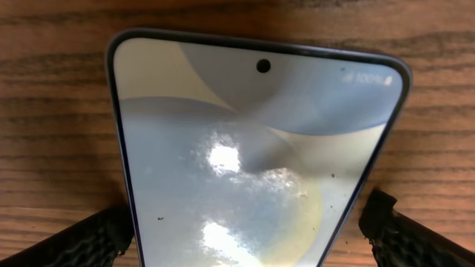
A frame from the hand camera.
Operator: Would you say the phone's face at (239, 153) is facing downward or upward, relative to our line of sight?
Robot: down
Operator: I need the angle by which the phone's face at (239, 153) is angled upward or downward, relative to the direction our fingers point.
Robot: down by 2°
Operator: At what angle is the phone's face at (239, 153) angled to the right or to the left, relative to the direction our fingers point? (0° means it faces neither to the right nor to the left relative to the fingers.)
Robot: right by 1°
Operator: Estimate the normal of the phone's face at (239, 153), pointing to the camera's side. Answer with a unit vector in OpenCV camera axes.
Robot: (0.01, 0.46, -0.89)
